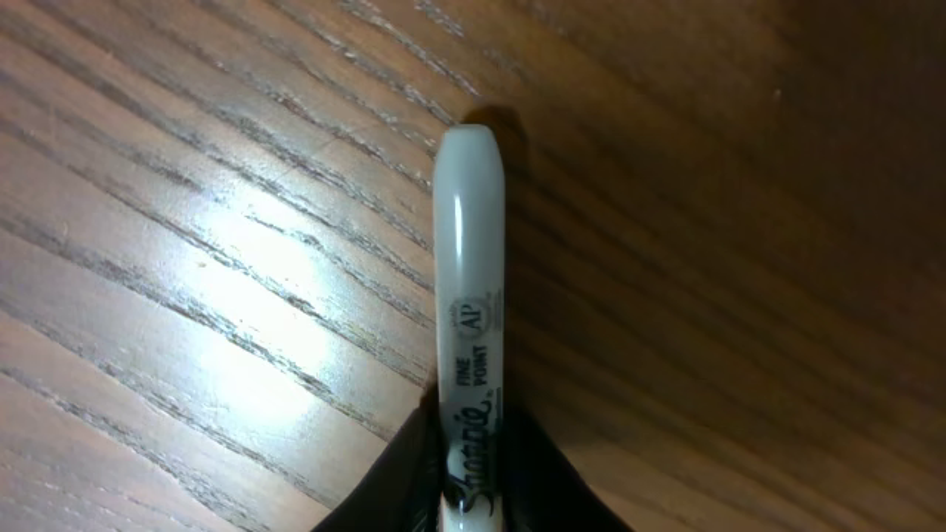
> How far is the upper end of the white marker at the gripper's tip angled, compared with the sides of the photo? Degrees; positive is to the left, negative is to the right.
0
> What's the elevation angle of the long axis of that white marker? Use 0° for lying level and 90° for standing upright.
8 degrees
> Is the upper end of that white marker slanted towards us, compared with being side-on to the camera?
yes
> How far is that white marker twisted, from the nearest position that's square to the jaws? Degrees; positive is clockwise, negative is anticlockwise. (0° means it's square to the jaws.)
0
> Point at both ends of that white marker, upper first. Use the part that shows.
(x=470, y=126) and (x=470, y=531)
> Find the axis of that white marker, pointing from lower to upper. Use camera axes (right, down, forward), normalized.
(0.00, -0.97, -0.25)
